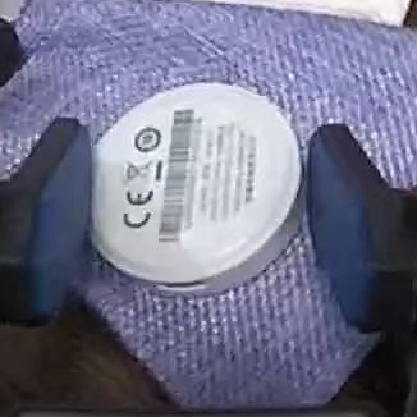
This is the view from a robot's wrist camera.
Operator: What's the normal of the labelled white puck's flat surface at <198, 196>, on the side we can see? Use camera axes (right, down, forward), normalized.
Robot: (-0.16, -0.47, -0.87)
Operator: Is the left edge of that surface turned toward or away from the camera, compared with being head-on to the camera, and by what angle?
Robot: Away from the camera by 11°.
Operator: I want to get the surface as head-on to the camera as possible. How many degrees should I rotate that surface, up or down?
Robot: Turn it down by 29°.
